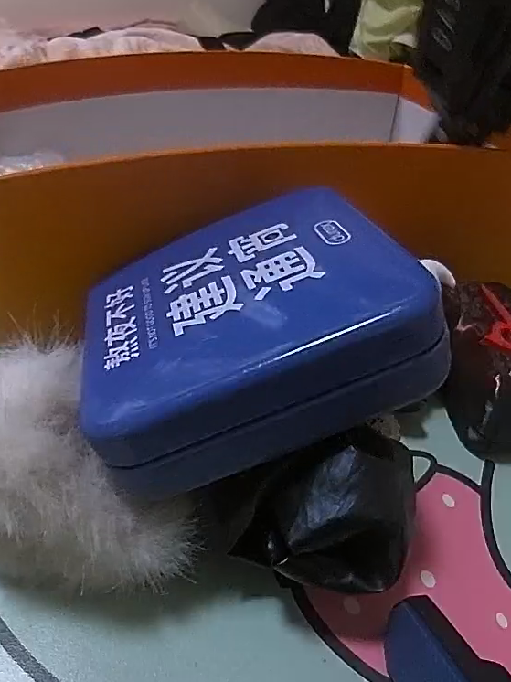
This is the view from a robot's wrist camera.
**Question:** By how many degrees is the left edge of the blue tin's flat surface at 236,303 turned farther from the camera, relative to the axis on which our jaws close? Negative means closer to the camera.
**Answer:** 22

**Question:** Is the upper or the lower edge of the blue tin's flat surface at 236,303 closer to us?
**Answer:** the lower edge

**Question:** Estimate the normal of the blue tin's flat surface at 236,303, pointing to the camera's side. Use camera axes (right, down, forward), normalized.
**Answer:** (-0.24, -0.77, -0.59)

